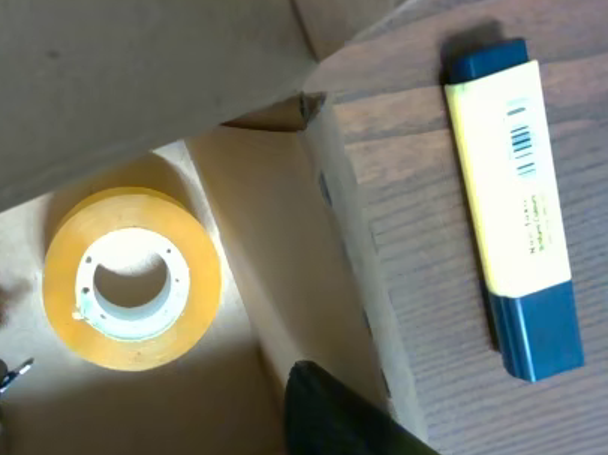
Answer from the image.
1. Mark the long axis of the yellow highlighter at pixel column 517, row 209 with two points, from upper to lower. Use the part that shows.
column 486, row 47 and column 550, row 382
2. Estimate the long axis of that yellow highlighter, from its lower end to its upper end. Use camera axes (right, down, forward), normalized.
[-0.24, -0.92, -0.31]
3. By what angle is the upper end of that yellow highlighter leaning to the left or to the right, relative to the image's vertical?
11° to the left
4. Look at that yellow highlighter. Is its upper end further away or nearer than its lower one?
Nearer
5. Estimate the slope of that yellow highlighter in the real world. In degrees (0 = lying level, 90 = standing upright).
1°
